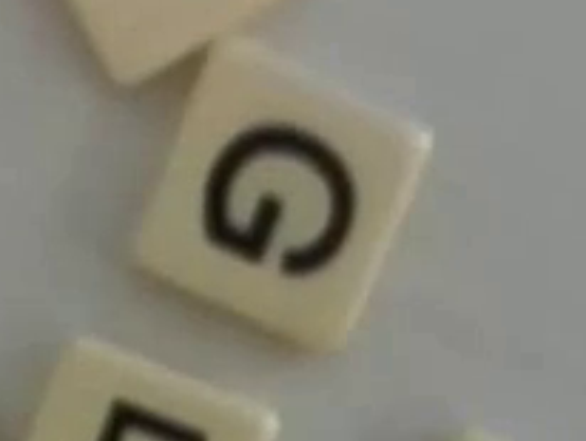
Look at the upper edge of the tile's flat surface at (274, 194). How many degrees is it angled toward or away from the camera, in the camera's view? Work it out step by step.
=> Normal (right, down, forward): [0.08, -0.02, -1.00]
Result: 2 degrees away
